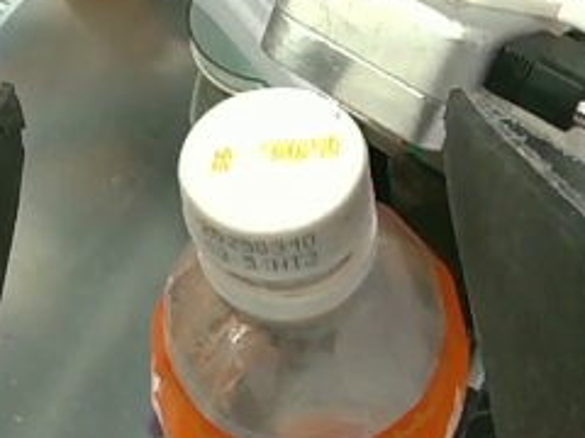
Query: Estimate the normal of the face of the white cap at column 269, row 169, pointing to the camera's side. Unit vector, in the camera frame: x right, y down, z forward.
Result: (-0.13, -0.49, -0.86)
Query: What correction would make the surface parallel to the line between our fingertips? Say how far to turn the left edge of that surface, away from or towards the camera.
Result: turn it 10 degrees towards the camera
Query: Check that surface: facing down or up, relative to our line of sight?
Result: up
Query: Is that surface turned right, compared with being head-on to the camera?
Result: no
